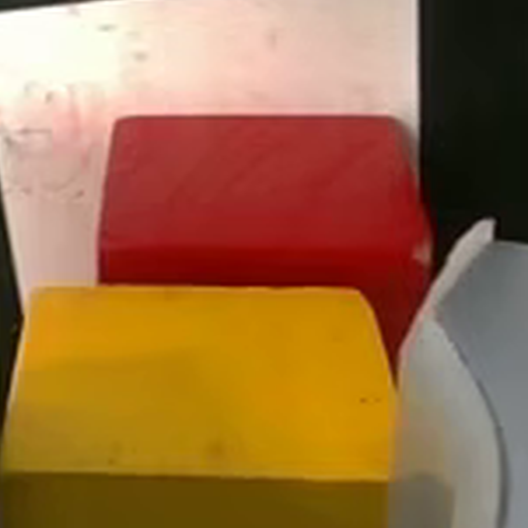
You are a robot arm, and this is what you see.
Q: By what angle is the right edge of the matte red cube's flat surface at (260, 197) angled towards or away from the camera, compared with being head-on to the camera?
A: 5° away
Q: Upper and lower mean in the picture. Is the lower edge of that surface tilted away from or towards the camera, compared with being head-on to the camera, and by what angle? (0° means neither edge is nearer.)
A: 63° towards
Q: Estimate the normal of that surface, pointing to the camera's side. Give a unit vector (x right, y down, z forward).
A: (0.04, -0.87, -0.49)
